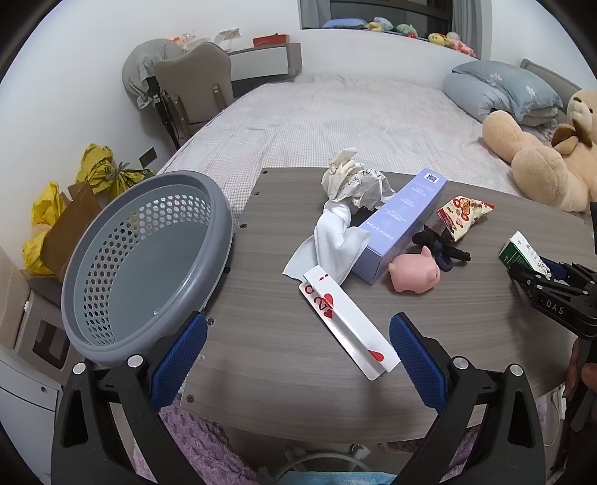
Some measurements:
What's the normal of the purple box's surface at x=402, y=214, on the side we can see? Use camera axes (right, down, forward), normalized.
(-0.06, -0.62, -0.78)
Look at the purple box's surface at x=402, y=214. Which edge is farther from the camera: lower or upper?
Upper.
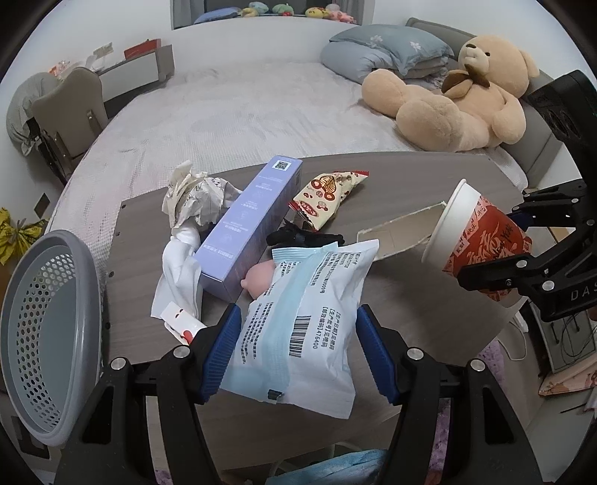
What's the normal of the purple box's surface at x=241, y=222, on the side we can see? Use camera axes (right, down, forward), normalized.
(0.07, -0.58, -0.81)
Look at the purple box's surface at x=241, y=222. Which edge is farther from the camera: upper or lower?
Upper.
